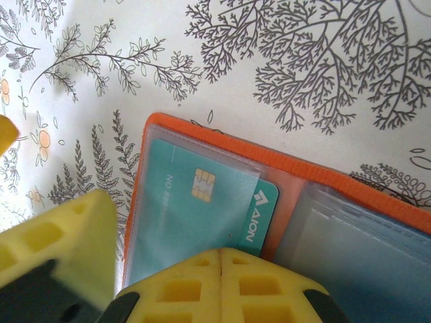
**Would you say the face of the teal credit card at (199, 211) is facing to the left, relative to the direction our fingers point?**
Yes

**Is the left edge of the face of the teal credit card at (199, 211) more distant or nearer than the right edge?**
More distant

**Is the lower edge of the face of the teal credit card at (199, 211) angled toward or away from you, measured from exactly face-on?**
Away from me

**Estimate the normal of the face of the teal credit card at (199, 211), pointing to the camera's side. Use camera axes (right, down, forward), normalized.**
x=-0.51, y=0.13, z=-0.85

